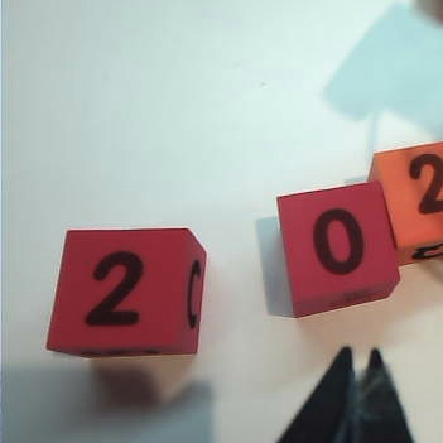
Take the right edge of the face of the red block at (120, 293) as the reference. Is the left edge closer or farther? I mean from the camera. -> farther
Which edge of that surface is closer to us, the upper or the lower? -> lower
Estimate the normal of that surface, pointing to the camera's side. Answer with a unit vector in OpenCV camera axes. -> (-0.12, -0.28, -0.95)
